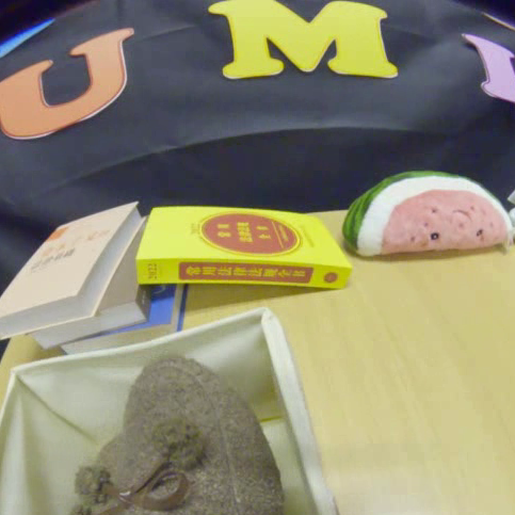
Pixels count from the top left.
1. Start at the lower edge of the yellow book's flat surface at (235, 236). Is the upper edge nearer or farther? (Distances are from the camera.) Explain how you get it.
Normal (right, down, forward): [0.17, -0.83, -0.54]
Result: farther
